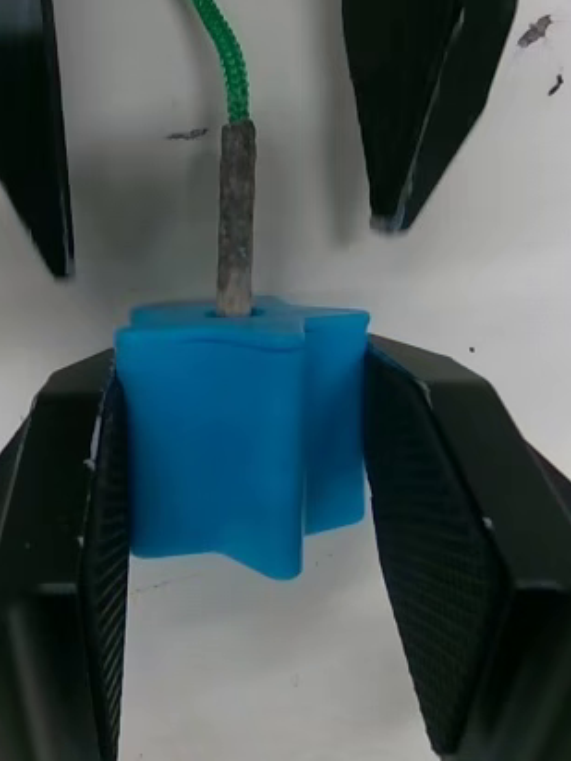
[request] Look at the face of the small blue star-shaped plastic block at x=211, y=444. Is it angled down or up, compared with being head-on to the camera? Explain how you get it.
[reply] Normal (right, down, forward): [-0.09, 0.21, -0.97]
Result: down
